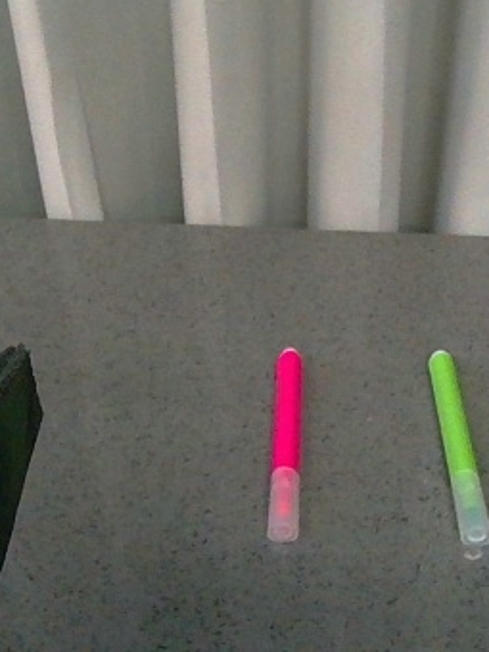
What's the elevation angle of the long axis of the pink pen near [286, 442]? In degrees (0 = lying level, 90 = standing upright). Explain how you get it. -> Ends: upper [291, 349]; lower [281, 542]
Axis, lower to upper (right, down, forward): [0.09, -0.67, 0.73]
Up: [-0.03, -0.79, -0.61]
Result: 4 degrees.
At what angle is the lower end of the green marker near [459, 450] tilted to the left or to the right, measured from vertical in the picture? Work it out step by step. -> Ends: lower [481, 558]; upper [437, 351]
Result: Right by 12 degrees.
